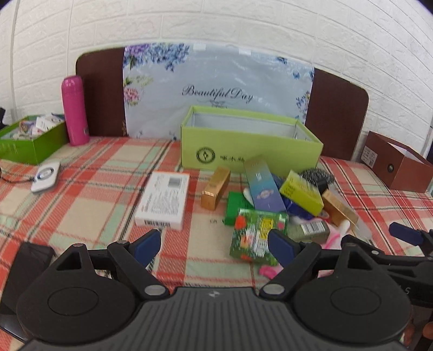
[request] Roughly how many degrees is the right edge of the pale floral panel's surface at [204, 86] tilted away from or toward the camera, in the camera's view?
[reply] 3° toward the camera
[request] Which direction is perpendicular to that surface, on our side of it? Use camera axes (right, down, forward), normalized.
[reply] [0.01, 0.52, -0.85]
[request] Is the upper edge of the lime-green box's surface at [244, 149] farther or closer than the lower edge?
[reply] Closer
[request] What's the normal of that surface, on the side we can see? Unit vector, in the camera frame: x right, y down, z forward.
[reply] [-0.02, 0.57, -0.82]
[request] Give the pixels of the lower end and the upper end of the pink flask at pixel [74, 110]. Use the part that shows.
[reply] [81, 145] and [71, 75]
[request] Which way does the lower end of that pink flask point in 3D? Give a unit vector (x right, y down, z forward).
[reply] [-0.10, 0.83, 0.55]
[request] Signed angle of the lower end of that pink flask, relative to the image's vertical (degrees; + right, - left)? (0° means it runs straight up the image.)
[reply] 8
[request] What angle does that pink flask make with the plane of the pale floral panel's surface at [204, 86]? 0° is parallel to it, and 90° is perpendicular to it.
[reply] 2°
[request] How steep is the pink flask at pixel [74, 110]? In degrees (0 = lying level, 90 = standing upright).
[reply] 89°
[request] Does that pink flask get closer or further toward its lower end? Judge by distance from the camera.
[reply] Further
